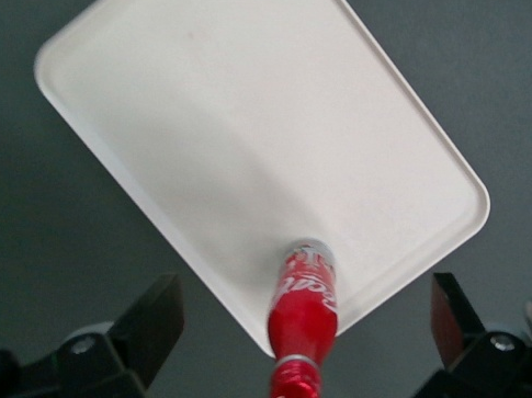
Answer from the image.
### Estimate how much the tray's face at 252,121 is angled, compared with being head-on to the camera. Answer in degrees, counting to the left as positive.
8

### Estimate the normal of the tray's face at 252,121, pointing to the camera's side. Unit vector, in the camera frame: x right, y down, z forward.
(-0.10, 0.24, -0.97)

